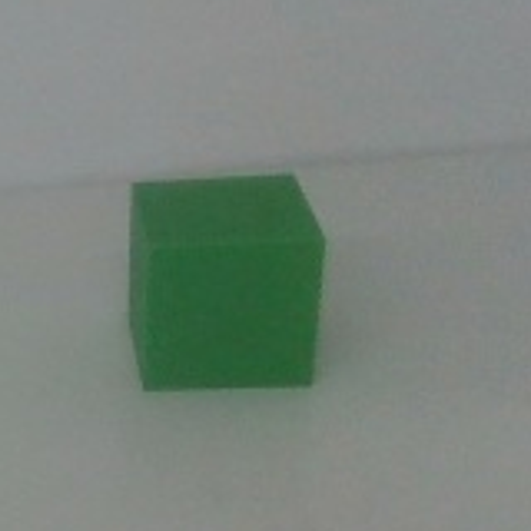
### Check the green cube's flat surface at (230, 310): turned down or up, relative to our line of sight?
down

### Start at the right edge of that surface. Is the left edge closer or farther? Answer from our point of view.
closer

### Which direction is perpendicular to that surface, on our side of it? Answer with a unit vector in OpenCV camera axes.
x=0.15, y=0.50, z=-0.85

